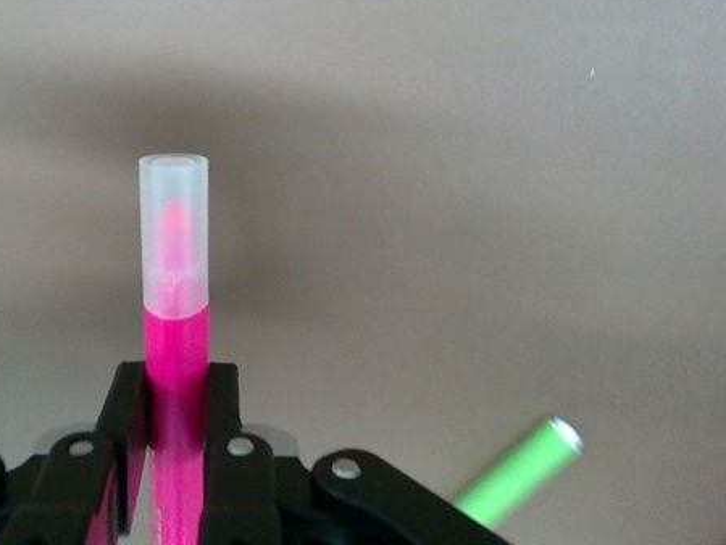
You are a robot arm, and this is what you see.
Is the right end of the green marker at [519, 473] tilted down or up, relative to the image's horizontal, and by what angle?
39° up.
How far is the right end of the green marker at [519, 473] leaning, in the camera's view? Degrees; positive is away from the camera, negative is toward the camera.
-7
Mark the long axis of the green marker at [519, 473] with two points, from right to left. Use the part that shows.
[575, 429] and [465, 517]
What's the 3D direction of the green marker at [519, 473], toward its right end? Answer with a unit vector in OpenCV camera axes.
(0.73, -0.67, -0.09)
